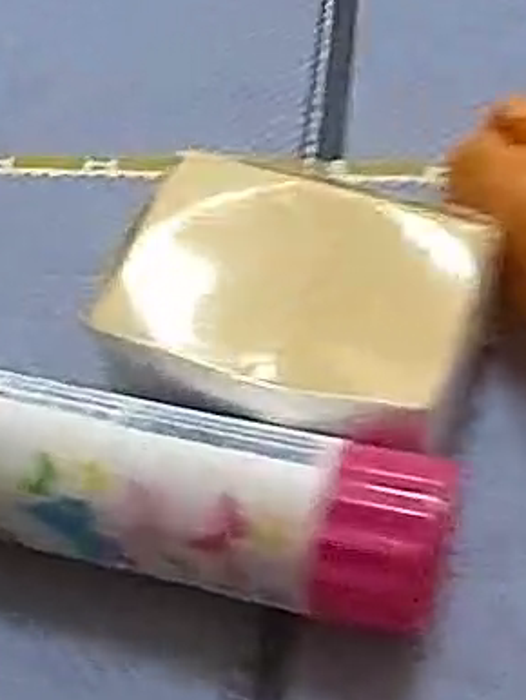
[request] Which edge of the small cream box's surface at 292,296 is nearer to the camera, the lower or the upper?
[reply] The lower edge.
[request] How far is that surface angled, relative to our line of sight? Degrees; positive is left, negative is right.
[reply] 5
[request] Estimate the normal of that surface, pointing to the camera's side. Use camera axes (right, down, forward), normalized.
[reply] (-0.10, -0.54, -0.84)
